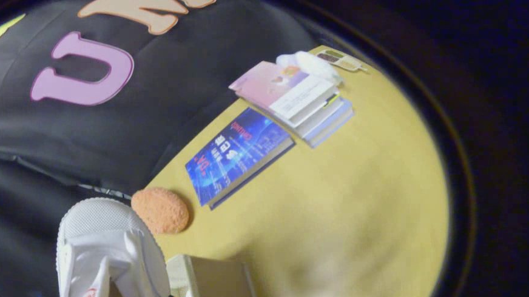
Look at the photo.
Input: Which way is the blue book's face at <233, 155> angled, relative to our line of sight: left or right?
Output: left
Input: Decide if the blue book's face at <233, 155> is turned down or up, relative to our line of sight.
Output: up
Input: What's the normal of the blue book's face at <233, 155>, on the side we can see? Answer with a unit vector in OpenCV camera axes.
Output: (-0.45, -0.52, -0.73)
